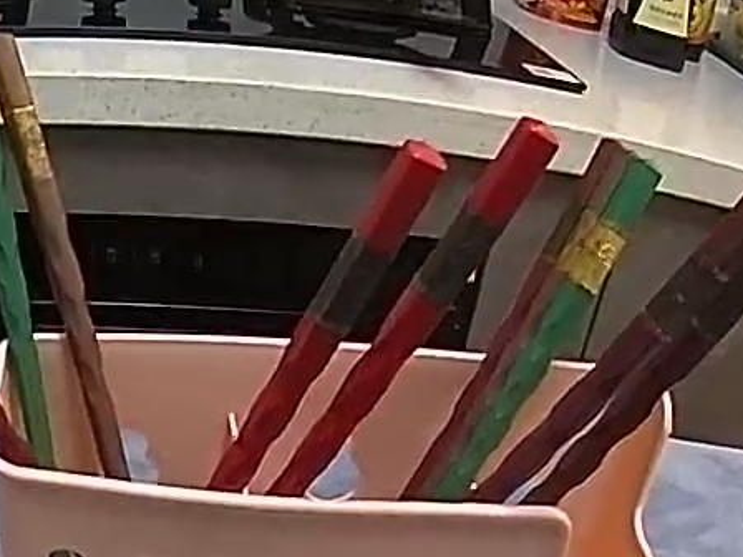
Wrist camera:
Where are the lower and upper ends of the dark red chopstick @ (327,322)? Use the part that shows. (217,495) and (432,148)
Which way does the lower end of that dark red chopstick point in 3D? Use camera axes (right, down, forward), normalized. (-0.49, 0.75, 0.44)
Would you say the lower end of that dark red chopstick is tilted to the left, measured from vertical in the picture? Yes
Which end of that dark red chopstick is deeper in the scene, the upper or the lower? The lower end
